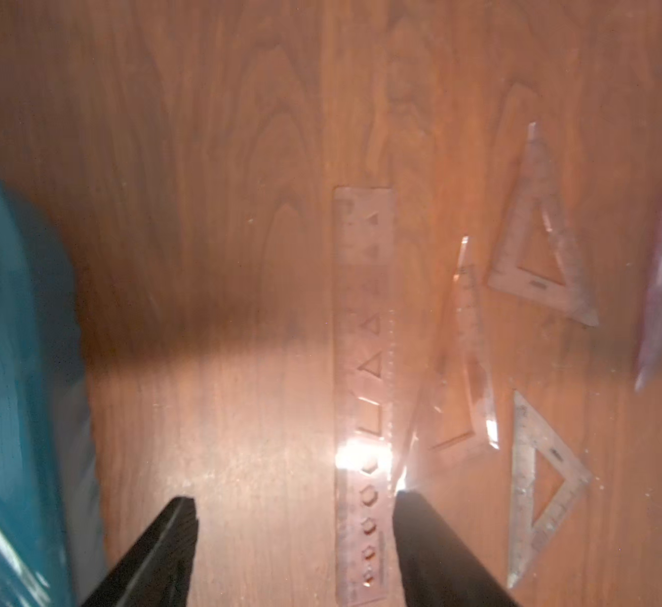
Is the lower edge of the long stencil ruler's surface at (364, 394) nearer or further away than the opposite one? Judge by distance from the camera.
Further away.
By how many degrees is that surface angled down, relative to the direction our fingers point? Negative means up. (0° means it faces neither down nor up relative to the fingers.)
-21
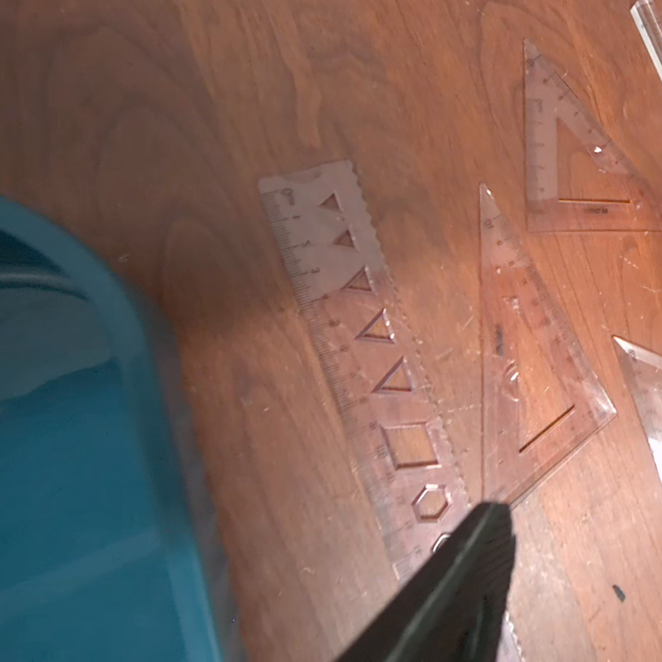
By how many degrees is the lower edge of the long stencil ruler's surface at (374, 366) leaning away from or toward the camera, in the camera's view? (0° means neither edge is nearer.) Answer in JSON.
{"direction": "away", "degrees": 6}
